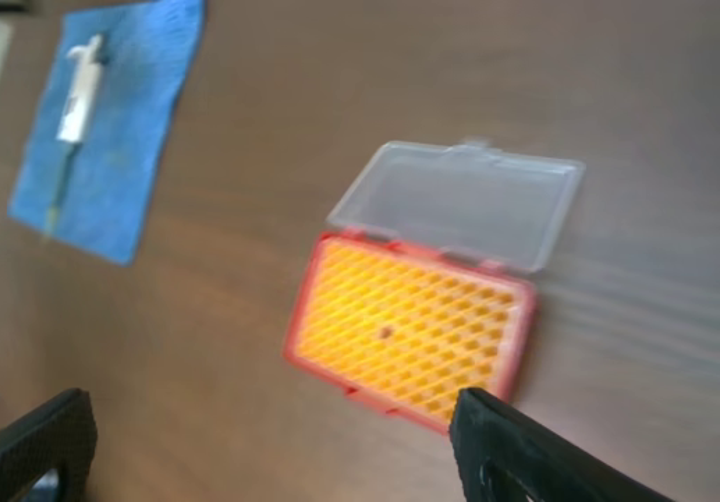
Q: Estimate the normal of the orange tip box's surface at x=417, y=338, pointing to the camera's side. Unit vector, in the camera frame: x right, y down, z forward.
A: (-0.41, -0.16, -0.90)
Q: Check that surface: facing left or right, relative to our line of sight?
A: Left
